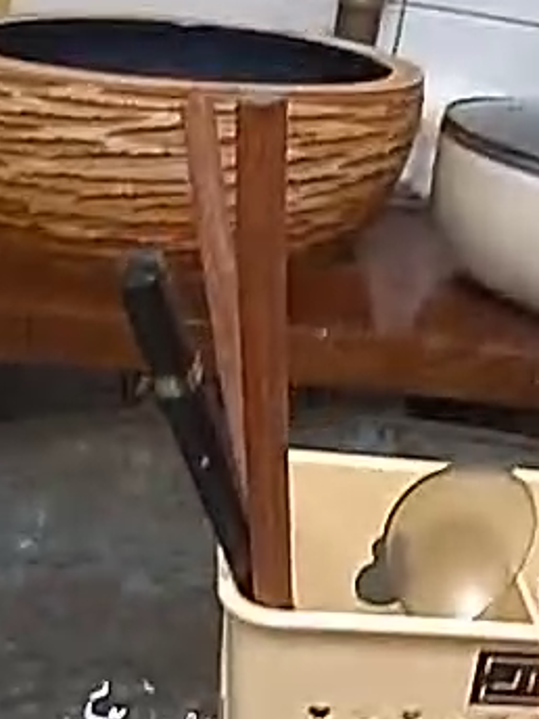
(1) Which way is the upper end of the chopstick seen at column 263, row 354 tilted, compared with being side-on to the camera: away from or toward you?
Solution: toward
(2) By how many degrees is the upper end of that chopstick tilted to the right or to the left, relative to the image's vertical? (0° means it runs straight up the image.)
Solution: left by 1 degree
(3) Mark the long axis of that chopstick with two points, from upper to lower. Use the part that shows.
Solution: column 261, row 101 and column 273, row 607
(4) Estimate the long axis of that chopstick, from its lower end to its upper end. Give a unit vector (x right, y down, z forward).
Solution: [-0.03, -0.88, -0.48]
